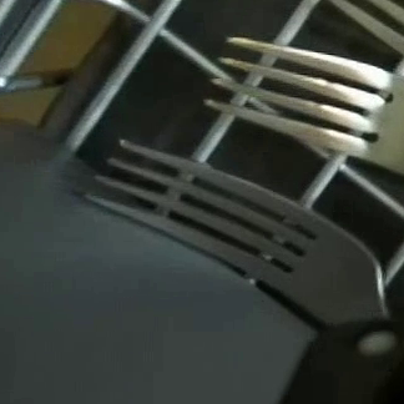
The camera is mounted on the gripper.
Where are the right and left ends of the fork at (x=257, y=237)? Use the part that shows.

(x=389, y=309) and (x=110, y=157)

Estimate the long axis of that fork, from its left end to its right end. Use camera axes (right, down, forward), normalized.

(0.79, 0.50, -0.34)

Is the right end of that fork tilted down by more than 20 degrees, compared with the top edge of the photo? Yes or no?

yes

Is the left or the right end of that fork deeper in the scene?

the left end

